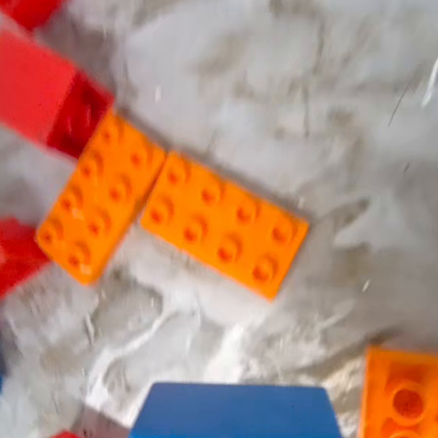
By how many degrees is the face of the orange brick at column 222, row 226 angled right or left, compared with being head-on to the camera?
14 deg left
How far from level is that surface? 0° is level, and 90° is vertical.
2 deg
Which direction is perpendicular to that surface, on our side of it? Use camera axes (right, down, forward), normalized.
(-0.24, -0.14, -0.96)
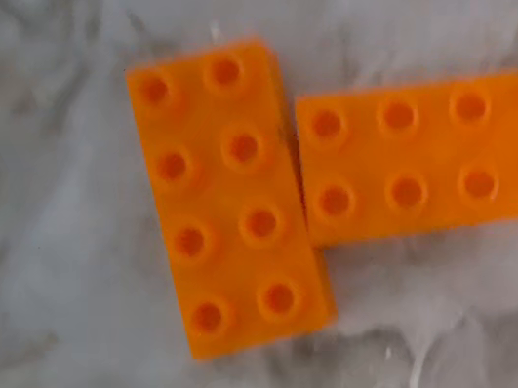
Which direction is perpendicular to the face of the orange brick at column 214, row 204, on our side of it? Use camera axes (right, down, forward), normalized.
(-0.32, -0.10, -0.94)
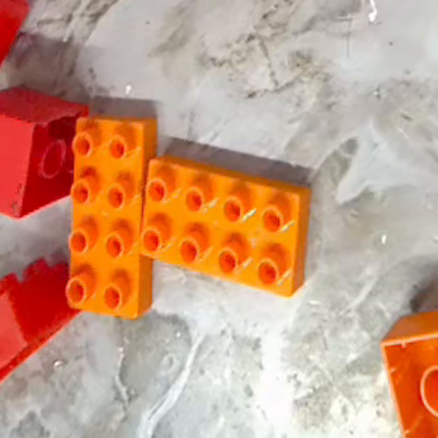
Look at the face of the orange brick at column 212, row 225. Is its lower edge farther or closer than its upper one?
Farther
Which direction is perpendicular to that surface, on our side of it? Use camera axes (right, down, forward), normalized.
(-0.50, 0.24, -0.84)
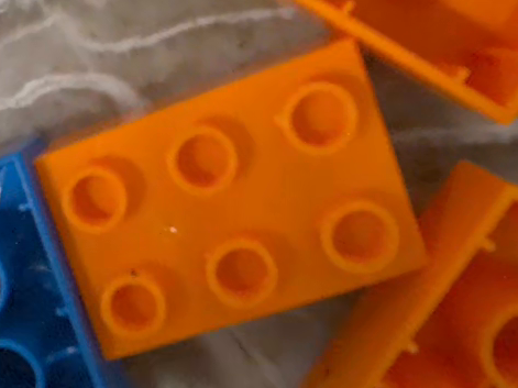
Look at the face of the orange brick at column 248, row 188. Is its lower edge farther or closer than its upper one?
Farther
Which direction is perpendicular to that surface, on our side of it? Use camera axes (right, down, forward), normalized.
(0.11, 0.18, -0.98)
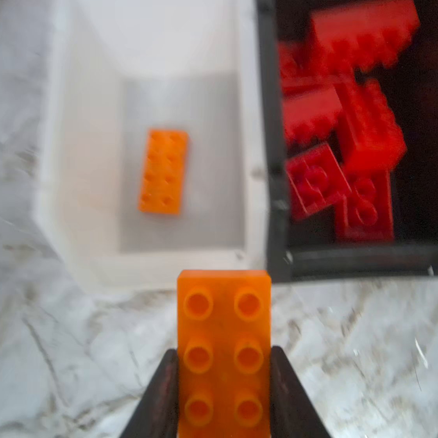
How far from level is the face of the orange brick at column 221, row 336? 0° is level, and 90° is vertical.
5 deg
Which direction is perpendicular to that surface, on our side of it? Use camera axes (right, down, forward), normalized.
(-0.04, -0.08, -1.00)
